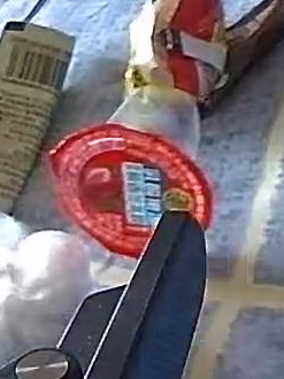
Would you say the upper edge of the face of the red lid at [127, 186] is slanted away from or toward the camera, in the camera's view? toward
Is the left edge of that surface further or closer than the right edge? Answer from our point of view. further
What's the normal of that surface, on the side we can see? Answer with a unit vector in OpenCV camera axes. [-0.24, 0.62, -0.74]
